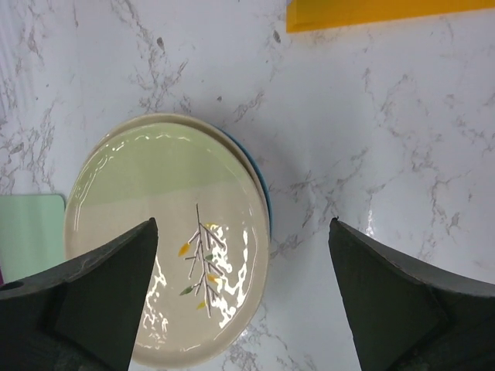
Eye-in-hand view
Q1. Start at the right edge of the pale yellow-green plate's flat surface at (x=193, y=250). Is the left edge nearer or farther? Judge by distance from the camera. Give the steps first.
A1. Normal (right, down, forward): [-0.36, -0.09, -0.93]
Result: Farther

